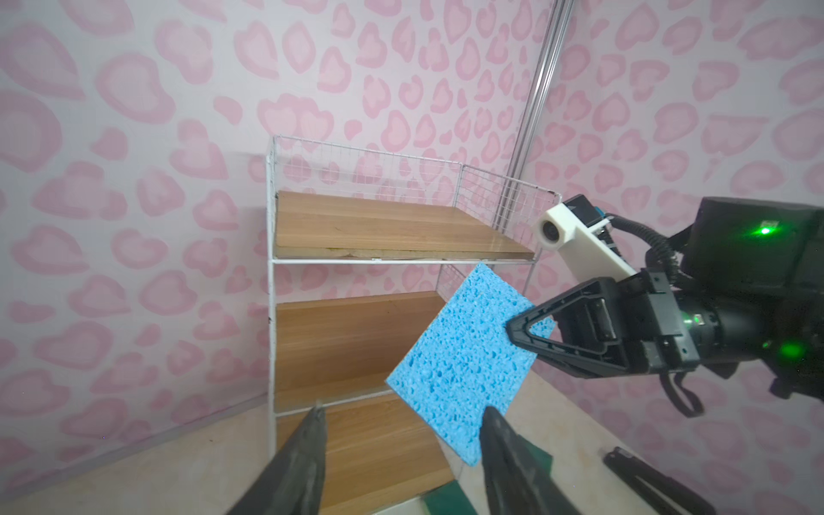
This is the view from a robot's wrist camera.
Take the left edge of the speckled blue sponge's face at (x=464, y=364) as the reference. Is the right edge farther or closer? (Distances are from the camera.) farther
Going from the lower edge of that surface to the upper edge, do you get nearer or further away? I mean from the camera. further away
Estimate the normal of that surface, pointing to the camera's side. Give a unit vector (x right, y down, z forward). [0.19, -0.48, -0.86]
